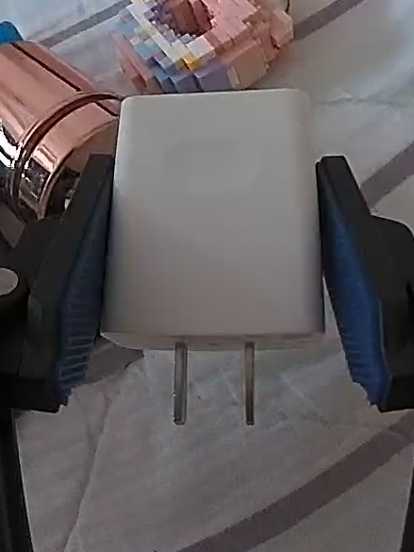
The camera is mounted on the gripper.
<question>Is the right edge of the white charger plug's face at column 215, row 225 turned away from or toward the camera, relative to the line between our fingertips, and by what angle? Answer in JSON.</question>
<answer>{"direction": "toward", "degrees": 7}</answer>
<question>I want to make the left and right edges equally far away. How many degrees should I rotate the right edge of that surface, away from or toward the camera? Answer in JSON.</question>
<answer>{"turn": "away", "degrees": 7}</answer>
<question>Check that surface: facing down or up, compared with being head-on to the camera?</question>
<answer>Up.</answer>
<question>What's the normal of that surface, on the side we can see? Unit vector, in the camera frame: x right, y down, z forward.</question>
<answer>x=-0.13, y=-0.28, z=-0.95</answer>
